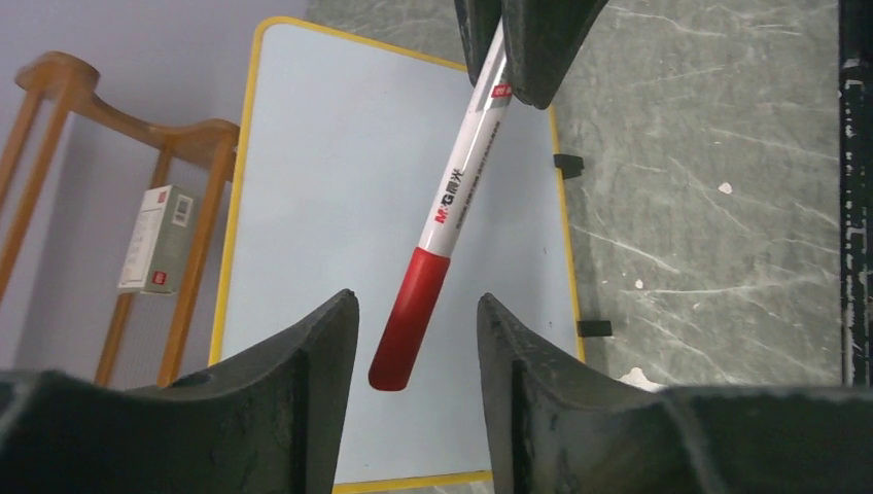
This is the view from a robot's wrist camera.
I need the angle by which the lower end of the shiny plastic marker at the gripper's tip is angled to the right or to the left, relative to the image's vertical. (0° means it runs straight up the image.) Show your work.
Ends: lower (384, 391); upper (514, 27)
Result: left by 20 degrees
